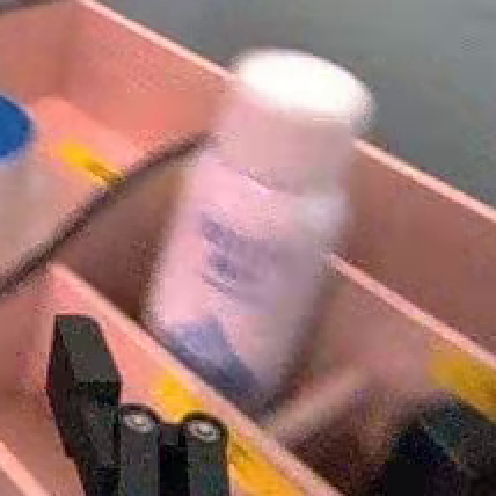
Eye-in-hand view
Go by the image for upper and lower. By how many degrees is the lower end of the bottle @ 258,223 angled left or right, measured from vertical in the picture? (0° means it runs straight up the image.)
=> left by 19 deg
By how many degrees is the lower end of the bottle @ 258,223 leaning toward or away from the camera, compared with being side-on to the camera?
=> away by 29 deg
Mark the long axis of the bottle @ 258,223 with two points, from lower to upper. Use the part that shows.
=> 200,390 and 316,56
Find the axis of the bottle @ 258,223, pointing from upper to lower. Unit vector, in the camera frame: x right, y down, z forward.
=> x=-0.29, y=0.82, z=0.49
